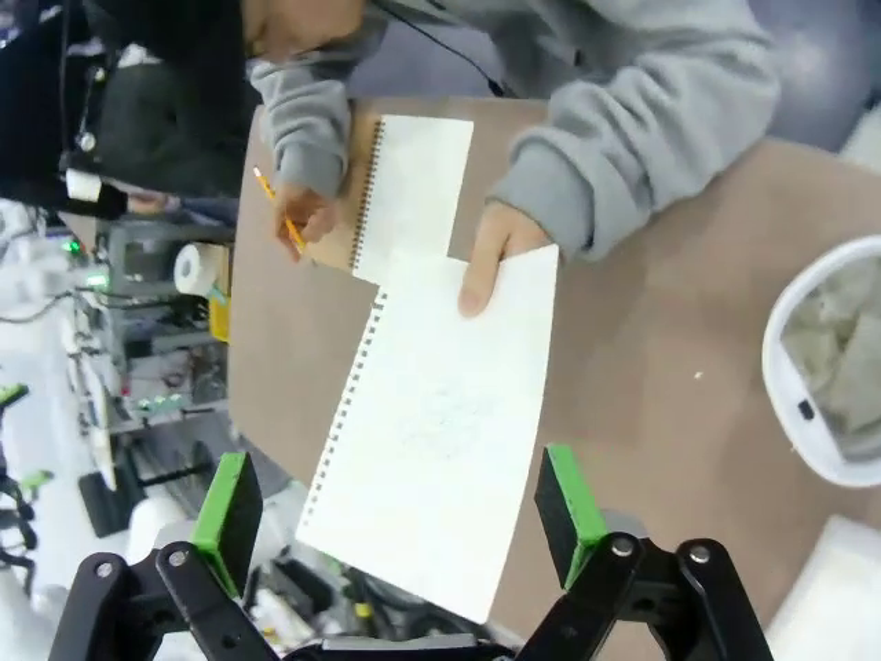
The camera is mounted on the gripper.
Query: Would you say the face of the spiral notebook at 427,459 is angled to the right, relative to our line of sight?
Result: no
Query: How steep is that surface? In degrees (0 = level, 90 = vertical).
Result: 33°
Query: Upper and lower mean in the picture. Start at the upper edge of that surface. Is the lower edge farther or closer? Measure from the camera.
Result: closer
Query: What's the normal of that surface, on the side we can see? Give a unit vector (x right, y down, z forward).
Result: (-0.36, -0.40, -0.84)
